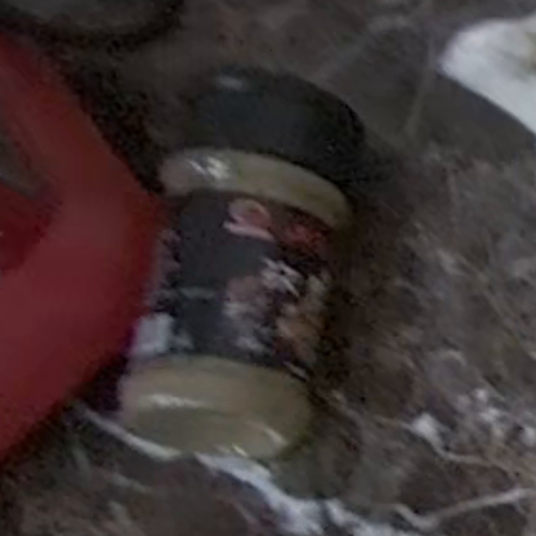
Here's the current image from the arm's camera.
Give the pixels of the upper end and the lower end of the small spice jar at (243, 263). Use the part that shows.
(282, 73) and (204, 454)

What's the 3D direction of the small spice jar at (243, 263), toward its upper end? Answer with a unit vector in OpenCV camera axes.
x=0.18, y=-0.89, z=0.42

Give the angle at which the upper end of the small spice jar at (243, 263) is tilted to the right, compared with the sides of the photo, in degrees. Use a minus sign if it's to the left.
11

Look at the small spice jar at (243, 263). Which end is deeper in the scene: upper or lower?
Upper

